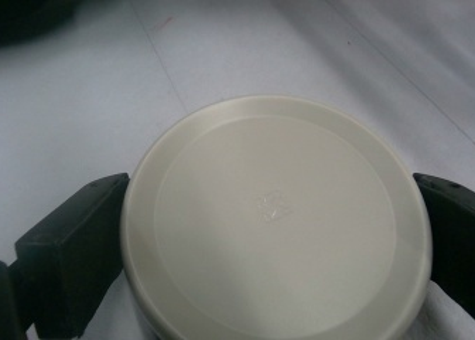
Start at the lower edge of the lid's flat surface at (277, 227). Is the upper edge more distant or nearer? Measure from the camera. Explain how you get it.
Normal (right, down, forward): [-0.01, -0.53, -0.85]
Result: more distant
